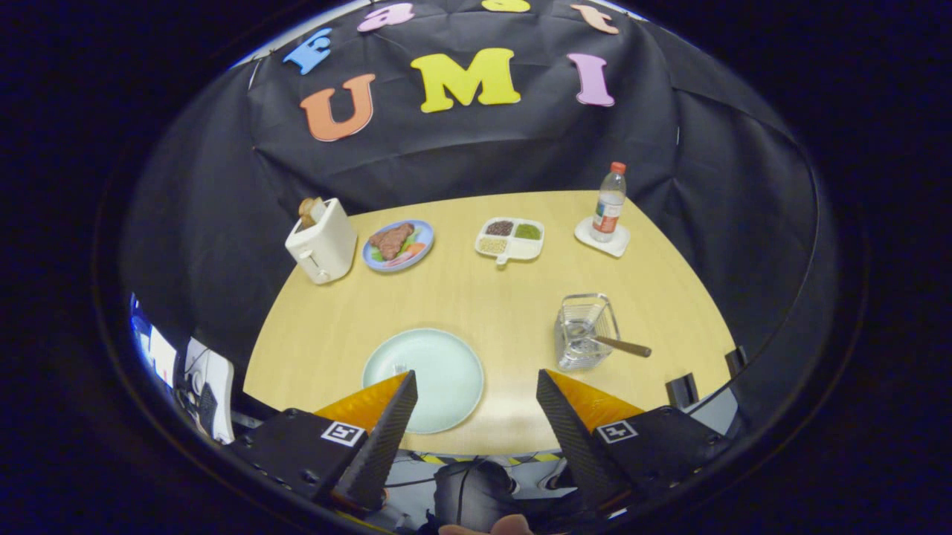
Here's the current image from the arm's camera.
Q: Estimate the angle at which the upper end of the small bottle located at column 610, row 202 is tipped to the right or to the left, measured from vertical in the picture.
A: To the right by 13°
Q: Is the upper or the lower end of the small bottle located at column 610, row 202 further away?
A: The lower end
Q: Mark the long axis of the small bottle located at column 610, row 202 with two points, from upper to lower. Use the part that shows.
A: column 618, row 162 and column 599, row 241
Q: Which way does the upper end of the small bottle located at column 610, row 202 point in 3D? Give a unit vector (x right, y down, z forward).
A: [-0.02, -0.79, -0.61]
